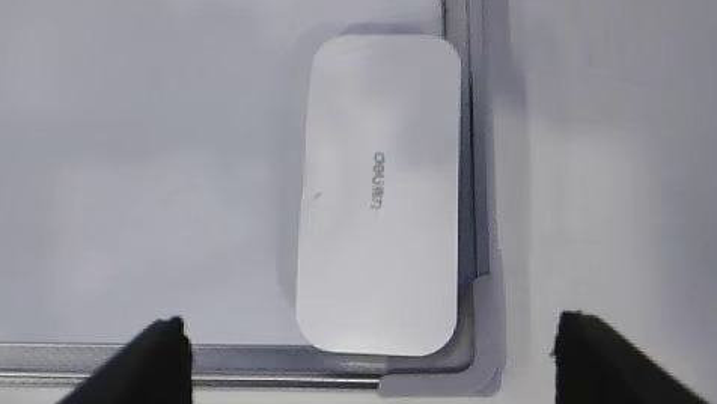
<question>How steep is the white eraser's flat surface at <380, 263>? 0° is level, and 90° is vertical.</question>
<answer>4°</answer>
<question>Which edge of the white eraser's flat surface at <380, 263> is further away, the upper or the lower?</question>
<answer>upper</answer>
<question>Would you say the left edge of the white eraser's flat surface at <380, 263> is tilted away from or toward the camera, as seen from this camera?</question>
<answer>away</answer>
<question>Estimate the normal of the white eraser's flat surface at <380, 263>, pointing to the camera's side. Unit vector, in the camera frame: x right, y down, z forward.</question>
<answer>[-0.17, -0.26, -0.95]</answer>
